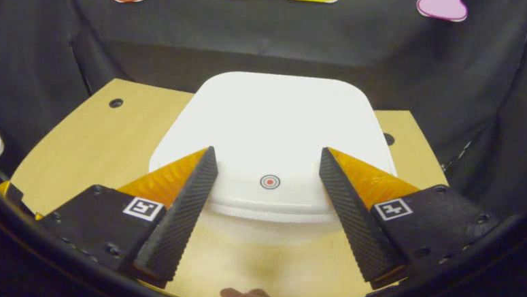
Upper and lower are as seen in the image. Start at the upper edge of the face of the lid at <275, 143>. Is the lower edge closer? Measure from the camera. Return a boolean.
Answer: true
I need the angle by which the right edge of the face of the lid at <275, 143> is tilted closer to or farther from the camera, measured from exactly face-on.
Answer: 4° farther
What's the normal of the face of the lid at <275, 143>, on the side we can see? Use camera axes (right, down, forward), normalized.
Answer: (0.01, -0.57, -0.82)
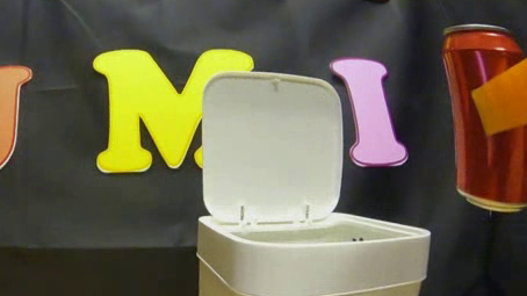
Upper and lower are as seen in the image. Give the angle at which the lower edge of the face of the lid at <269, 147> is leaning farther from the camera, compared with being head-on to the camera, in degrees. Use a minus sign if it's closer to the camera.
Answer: -4
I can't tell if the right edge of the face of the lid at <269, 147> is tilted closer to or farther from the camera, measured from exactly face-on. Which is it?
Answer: farther
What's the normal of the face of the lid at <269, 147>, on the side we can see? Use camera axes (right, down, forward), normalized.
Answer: (0.35, -0.07, -0.93)
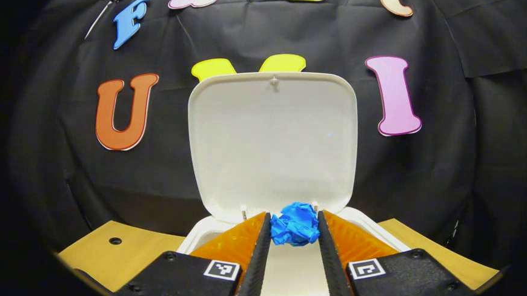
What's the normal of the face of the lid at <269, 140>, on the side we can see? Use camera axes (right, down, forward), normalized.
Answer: (-0.01, 0.14, -0.99)
